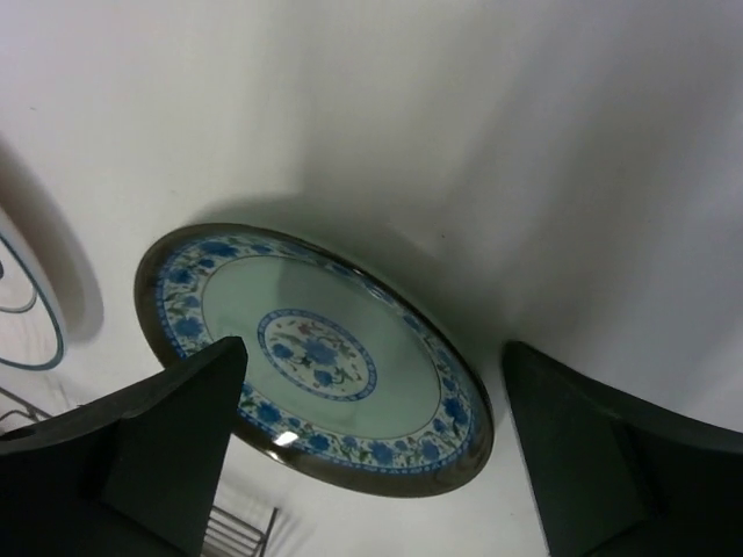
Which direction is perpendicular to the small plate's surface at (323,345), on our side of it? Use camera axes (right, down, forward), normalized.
x=-0.36, y=0.61, z=-0.71

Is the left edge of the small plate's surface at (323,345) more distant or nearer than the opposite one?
more distant

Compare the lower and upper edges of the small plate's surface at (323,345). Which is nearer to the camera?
upper

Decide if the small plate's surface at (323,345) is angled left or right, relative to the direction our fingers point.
left

